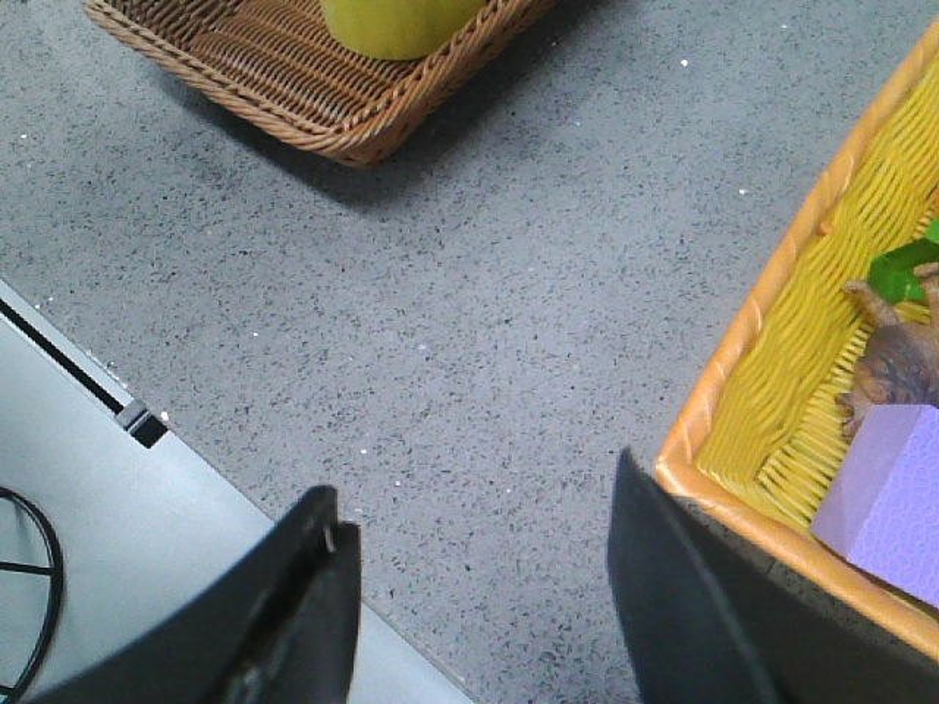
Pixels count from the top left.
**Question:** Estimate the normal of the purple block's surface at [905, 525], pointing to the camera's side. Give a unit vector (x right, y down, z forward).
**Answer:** (-0.24, -0.08, -0.97)

